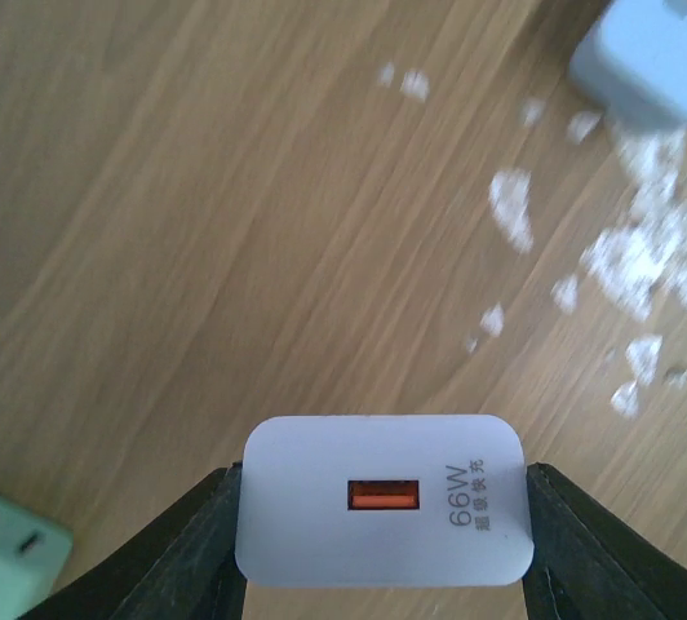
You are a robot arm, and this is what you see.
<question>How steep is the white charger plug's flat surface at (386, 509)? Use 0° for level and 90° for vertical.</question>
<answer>32 degrees</answer>
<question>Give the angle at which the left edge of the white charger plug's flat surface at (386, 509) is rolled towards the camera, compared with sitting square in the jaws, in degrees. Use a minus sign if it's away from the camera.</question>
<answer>0</answer>
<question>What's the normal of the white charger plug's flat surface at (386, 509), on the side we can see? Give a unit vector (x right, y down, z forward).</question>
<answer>x=-0.08, y=-0.41, z=-0.91</answer>
